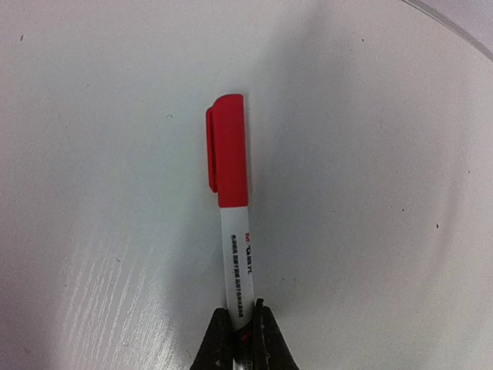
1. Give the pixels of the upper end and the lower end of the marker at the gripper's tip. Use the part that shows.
column 219, row 95 and column 247, row 341
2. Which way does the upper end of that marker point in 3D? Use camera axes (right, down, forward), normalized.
x=-0.12, y=-0.98, z=0.15
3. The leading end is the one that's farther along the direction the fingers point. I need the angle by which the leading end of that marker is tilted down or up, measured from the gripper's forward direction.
up by 54°
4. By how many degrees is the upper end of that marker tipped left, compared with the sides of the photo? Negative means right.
6
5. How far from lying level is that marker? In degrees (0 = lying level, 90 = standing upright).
3°
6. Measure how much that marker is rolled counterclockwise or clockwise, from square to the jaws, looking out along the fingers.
counterclockwise by 8°
